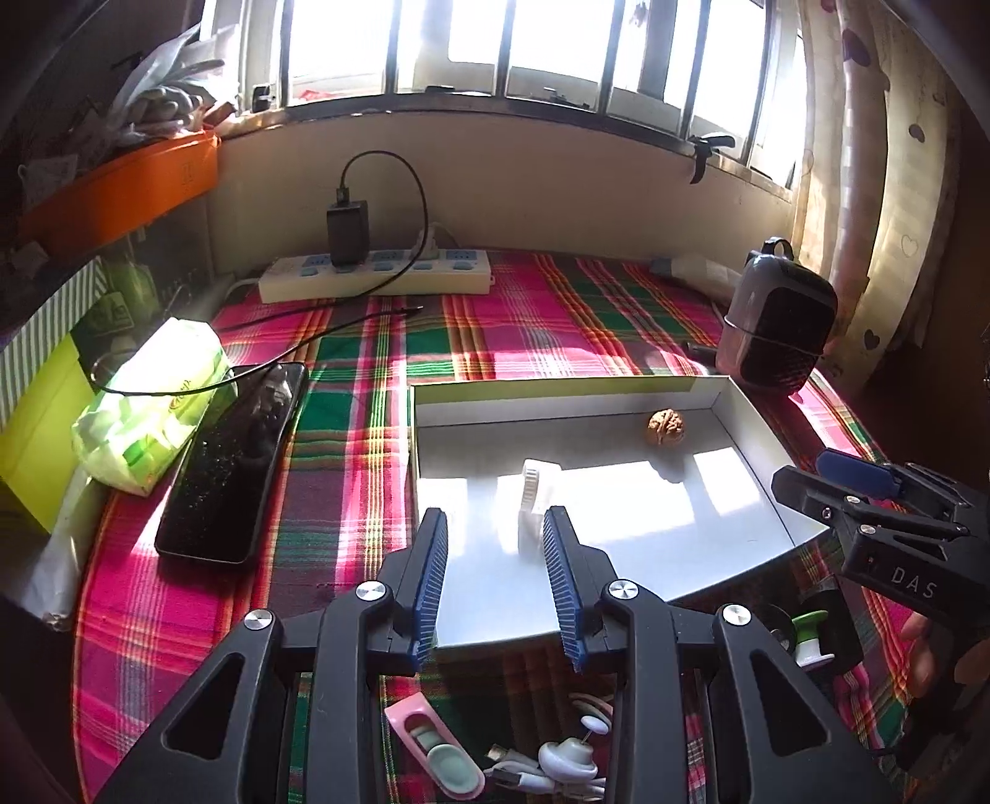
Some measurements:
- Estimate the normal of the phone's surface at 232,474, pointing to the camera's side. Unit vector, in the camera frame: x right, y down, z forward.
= x=0.09, y=-0.73, z=-0.68
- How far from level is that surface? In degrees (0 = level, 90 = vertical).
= 1 deg
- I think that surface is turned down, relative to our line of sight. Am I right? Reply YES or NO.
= NO
